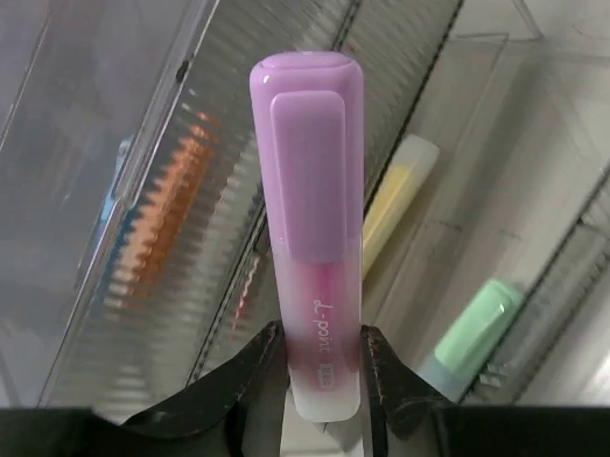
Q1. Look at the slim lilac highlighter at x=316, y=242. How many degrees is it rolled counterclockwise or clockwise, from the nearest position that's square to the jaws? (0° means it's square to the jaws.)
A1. CCW by 1°

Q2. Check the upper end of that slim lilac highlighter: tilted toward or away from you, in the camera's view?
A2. toward

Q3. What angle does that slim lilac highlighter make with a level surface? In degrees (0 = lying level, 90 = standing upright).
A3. 39°

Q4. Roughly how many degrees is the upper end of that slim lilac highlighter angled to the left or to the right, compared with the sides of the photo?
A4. left by 4°

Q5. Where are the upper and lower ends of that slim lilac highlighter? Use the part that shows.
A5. x=302, y=52 and x=329, y=421

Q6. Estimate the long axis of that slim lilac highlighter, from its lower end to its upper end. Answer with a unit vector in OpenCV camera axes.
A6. x=-0.07, y=-0.86, z=-0.50

